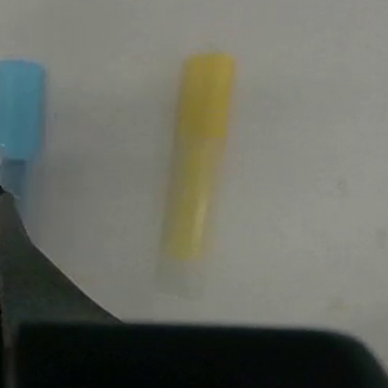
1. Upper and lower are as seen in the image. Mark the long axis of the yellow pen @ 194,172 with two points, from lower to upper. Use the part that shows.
177,293 and 210,52
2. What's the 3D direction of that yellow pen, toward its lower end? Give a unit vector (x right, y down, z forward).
[-0.14, 0.98, 0.11]
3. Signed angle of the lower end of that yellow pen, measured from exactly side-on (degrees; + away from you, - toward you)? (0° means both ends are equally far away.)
5
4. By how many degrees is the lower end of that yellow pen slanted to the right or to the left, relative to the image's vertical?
8 degrees left.
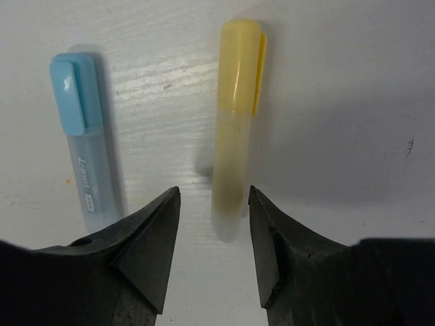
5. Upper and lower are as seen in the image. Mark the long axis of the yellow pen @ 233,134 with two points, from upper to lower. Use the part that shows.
243,18 and 224,241
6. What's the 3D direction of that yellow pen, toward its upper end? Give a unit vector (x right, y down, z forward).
[0.06, -0.92, -0.40]
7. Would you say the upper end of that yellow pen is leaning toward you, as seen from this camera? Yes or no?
Yes.
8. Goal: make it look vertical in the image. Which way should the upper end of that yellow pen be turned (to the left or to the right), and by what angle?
Turn it 5 degrees left.
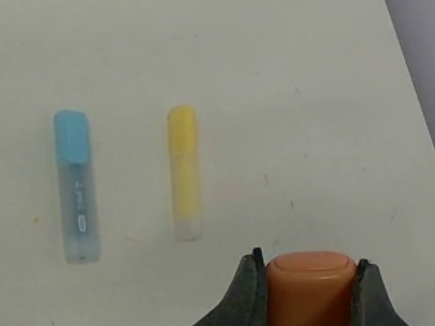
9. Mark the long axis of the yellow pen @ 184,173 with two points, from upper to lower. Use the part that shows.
180,105 and 188,239
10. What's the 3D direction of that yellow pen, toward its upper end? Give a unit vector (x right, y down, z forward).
[-0.06, -0.97, 0.26]
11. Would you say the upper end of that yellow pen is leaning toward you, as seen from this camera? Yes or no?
No.
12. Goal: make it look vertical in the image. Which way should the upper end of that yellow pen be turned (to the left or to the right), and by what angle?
Turn it 3 degrees right.
